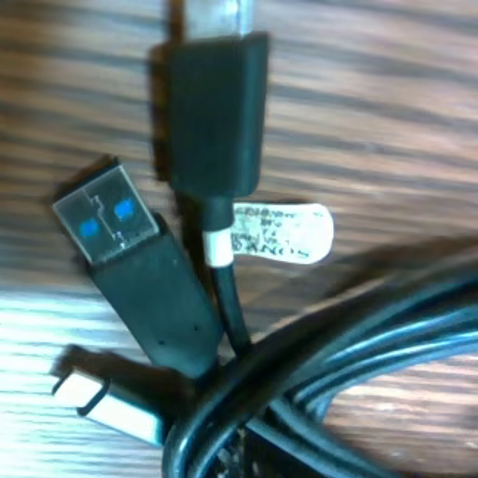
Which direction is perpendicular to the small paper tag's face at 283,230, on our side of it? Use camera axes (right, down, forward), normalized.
[0.40, 0.43, -0.81]
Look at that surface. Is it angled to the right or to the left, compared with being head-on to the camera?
to the right
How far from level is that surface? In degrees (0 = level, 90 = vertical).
2°
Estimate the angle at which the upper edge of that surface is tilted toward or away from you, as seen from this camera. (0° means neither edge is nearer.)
28° toward me
